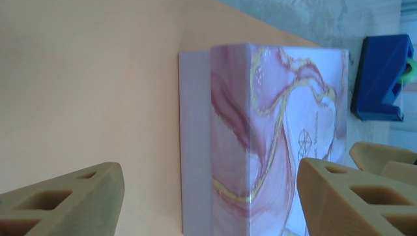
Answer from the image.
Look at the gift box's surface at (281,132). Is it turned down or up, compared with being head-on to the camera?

Down

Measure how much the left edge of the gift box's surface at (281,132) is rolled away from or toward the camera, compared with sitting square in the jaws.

Toward the camera by 42°

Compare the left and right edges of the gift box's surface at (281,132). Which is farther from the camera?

The right edge

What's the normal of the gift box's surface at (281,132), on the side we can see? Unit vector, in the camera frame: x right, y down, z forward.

x=0.68, y=0.16, z=-0.72

